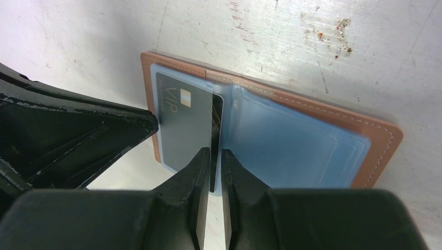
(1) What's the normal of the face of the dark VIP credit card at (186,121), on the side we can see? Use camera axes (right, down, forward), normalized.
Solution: (-0.55, 0.41, -0.73)
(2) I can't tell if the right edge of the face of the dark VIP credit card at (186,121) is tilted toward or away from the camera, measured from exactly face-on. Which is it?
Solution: toward
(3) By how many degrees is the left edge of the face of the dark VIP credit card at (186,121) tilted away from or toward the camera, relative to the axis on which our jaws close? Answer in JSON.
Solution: {"direction": "away", "degrees": 34}
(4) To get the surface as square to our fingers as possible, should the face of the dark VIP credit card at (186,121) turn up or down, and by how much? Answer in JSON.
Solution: {"turn": "down", "degrees": 20}
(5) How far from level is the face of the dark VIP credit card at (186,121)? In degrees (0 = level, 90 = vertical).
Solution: 3 degrees
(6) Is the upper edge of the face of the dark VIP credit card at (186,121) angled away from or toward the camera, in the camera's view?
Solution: toward
